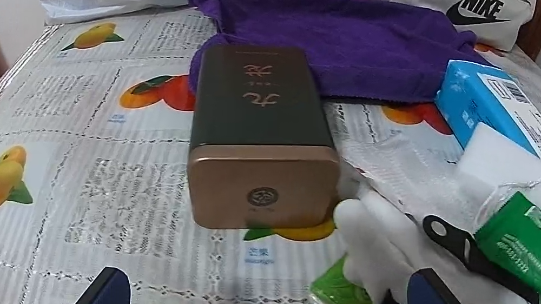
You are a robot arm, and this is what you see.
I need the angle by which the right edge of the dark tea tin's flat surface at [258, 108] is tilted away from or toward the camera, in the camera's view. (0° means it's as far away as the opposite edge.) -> 5 degrees away.
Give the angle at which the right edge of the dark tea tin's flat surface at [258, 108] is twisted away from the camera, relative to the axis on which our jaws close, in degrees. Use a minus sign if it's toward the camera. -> 4
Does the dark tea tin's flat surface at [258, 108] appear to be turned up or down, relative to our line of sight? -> Up.
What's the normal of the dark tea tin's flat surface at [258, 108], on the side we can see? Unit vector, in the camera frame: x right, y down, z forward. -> [0.08, -0.69, -0.72]
